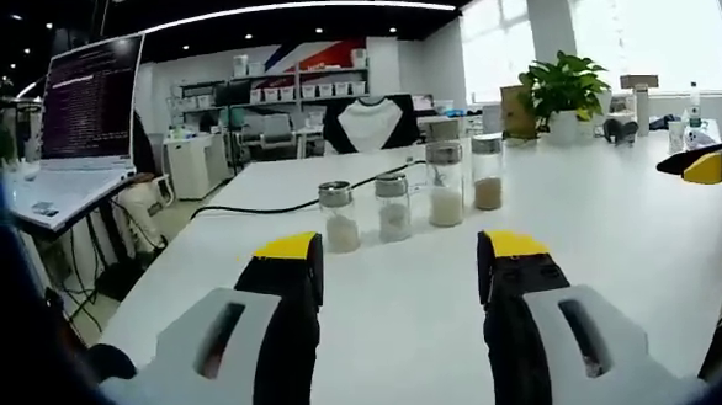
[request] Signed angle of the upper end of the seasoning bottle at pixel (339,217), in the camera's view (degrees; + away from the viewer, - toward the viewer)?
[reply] -22
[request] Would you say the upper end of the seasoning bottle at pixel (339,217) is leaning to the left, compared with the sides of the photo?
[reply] Yes
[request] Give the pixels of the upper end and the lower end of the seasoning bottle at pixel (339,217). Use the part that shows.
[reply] (333,181) and (346,252)
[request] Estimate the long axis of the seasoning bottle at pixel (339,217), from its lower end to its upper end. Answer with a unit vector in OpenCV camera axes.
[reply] x=-0.13, y=-0.94, z=-0.32
